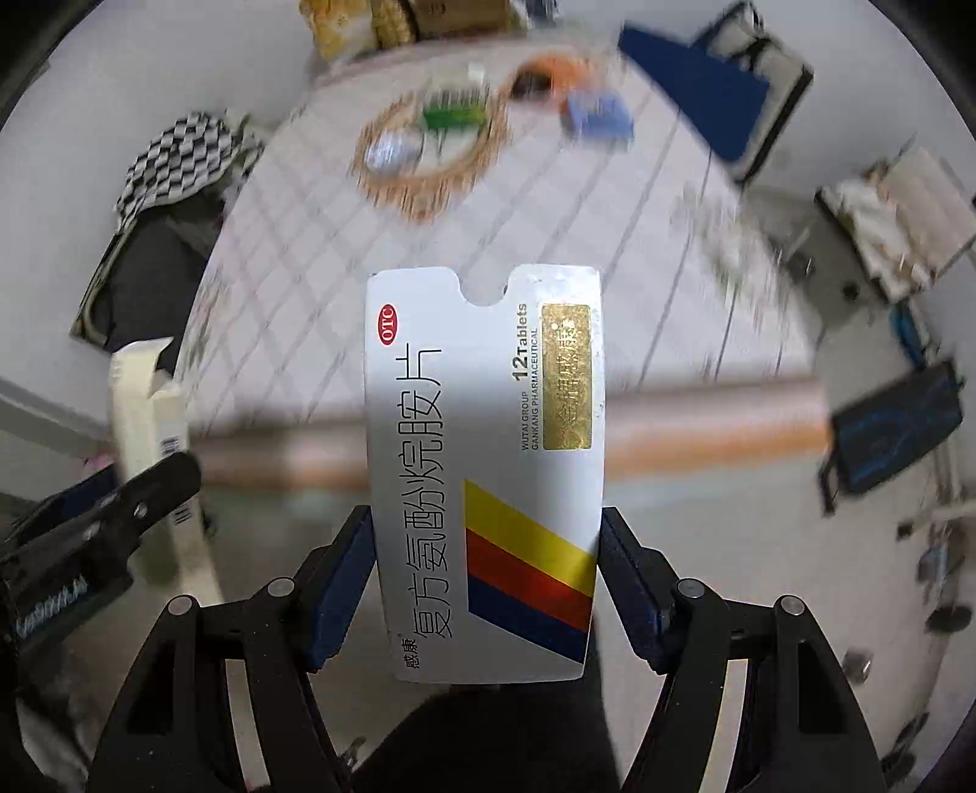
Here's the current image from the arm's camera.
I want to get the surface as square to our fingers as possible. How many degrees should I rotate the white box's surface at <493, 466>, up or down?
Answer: Turn it 15 degrees down.
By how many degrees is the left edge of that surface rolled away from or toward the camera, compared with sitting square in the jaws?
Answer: 1 degree away.
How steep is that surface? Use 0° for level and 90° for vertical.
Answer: 17 degrees.
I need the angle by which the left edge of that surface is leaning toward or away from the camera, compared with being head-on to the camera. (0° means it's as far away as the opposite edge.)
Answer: 1 degree toward.
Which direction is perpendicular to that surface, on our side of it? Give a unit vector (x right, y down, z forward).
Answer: x=0.00, y=-0.06, z=-1.00
